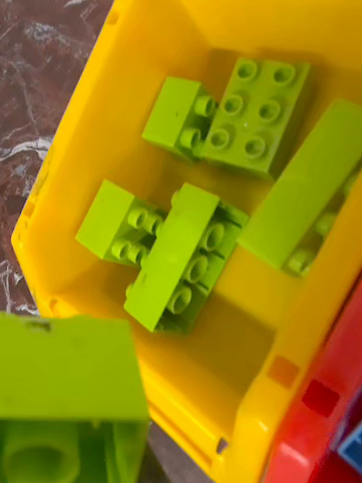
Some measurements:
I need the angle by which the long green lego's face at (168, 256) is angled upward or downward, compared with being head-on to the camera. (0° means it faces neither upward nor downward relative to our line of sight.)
Upward by 6°.
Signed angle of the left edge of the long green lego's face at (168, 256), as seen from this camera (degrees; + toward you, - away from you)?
-24
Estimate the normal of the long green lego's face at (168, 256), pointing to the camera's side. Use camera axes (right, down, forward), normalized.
(-0.39, -0.12, -0.92)
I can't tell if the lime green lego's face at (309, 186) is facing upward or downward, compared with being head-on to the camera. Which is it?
Upward.
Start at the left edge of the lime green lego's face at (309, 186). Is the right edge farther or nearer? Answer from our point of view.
Nearer.
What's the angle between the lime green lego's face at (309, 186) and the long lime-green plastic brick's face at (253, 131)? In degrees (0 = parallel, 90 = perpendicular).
2°.
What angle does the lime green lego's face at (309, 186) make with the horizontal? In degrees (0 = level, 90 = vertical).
1°.
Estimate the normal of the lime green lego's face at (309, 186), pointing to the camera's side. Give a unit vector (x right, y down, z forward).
(-0.40, -0.16, -0.90)
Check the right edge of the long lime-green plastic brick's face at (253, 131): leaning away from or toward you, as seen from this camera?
Toward me.
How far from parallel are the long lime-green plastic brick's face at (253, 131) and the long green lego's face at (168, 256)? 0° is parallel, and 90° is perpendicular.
2°.
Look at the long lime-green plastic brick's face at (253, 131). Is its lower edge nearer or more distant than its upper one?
Nearer.
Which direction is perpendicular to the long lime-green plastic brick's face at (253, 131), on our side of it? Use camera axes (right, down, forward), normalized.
(-0.36, -0.14, -0.92)
